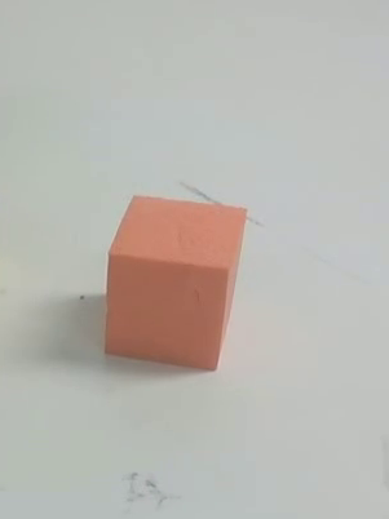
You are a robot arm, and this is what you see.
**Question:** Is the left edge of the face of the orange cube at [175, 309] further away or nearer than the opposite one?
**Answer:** Further away

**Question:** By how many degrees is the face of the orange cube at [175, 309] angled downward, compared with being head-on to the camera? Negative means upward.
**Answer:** 36

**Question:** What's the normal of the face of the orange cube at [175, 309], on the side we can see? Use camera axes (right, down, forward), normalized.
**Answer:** x=-0.14, y=0.54, z=-0.83

